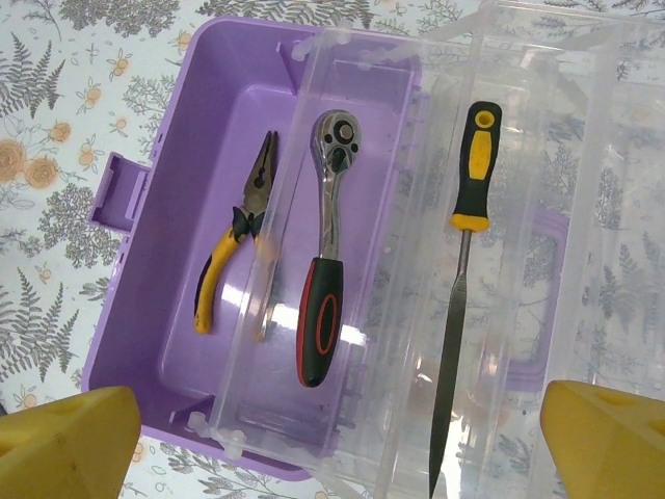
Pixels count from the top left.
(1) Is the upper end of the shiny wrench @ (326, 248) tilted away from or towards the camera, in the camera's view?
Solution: away from the camera
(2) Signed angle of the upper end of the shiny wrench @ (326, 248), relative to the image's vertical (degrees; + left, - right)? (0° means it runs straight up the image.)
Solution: -4
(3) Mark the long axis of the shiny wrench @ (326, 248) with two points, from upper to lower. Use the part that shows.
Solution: (337, 110) and (315, 387)
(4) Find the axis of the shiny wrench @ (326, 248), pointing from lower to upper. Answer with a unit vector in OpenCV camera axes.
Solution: [0.07, -0.98, 0.20]
